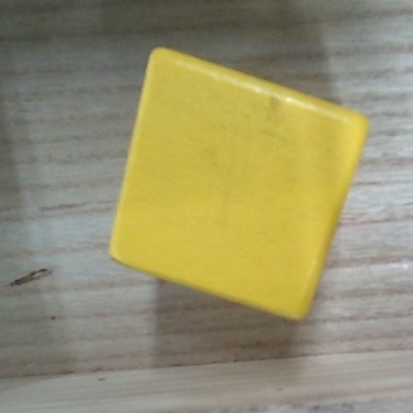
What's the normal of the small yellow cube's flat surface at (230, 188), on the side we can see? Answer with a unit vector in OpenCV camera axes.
[-0.19, 0.01, -0.98]
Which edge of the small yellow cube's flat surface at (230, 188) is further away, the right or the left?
left
